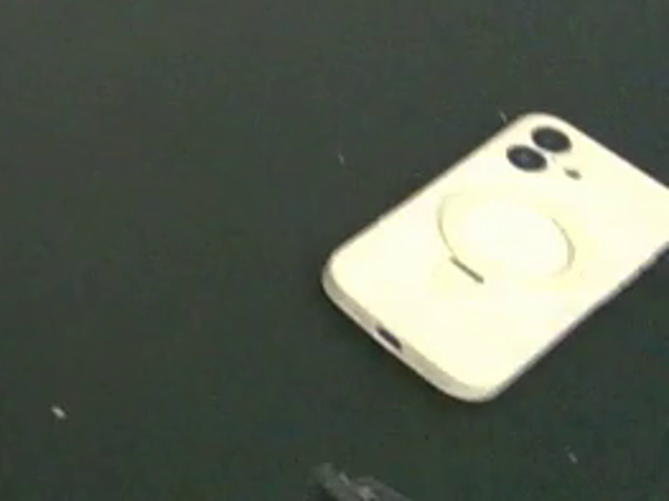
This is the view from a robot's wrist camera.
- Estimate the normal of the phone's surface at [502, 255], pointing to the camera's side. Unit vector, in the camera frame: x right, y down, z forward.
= (0.29, -0.58, -0.76)
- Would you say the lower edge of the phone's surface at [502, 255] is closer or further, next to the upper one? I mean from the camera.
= closer
